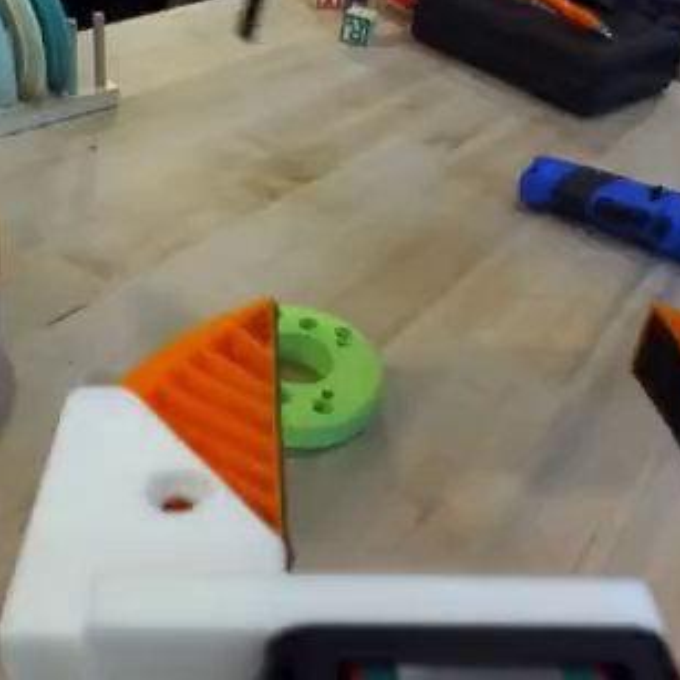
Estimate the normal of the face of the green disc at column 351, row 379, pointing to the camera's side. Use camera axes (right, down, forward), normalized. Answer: [0.20, -0.75, -0.63]
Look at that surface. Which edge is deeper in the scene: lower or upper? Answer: upper
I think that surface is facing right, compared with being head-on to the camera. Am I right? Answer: yes
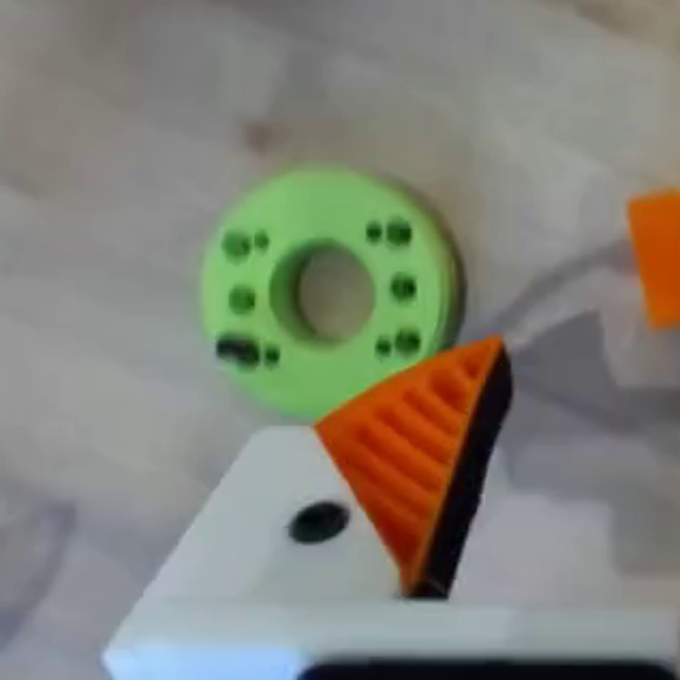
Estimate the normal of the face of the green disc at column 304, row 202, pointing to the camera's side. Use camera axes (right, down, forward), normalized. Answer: [-0.37, 0.07, -0.92]
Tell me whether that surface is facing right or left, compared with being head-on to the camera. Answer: left
